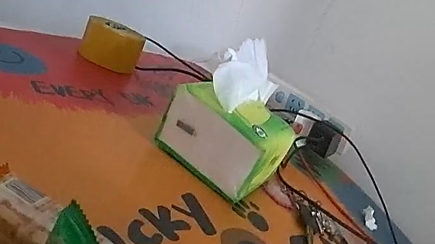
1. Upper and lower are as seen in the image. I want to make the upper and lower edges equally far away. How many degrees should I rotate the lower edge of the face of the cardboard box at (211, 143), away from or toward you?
turn it toward me by 8°
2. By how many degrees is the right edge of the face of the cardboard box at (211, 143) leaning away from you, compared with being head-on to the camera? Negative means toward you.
-22
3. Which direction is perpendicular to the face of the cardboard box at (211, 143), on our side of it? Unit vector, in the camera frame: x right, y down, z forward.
(-0.36, 0.10, -0.93)
